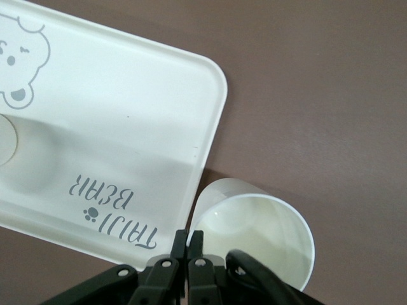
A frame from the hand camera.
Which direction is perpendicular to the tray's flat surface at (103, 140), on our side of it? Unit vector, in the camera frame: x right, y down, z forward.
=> [-0.03, 0.04, -1.00]
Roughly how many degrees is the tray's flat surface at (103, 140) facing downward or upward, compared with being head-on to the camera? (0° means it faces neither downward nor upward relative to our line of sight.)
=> 0°
